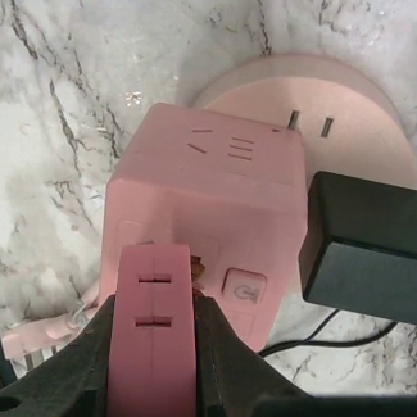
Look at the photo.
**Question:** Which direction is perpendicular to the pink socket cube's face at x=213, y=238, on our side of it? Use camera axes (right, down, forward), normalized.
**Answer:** (-0.09, 0.50, -0.86)

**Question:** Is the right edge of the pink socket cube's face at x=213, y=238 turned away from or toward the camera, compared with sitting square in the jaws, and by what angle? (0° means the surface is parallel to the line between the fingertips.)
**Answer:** 7° toward

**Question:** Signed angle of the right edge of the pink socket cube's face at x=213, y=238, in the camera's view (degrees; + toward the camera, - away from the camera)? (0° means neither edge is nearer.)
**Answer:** 6

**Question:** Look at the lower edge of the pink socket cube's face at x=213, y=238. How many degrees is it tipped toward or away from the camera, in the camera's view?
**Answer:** 33° away

